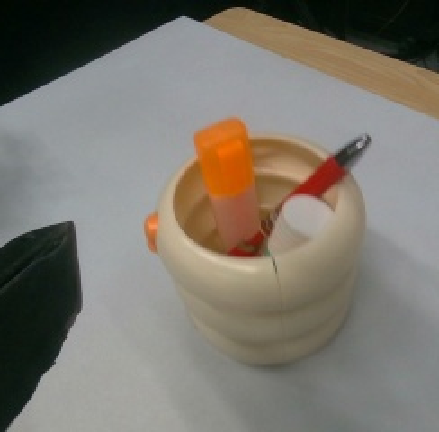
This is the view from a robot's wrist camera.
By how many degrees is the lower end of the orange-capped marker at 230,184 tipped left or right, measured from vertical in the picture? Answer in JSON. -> {"direction": "right", "degrees": 10}
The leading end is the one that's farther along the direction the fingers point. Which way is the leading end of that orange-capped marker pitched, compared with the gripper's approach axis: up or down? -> Down
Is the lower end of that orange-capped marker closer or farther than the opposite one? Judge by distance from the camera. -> Farther
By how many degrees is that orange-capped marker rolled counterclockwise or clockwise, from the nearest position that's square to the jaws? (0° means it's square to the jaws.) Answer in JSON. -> {"direction": "counterclockwise", "degrees": 10}
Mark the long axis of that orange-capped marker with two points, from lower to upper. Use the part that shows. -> 242,247 and 219,120
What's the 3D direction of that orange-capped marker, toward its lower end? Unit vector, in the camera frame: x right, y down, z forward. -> [0.16, 0.73, 0.66]
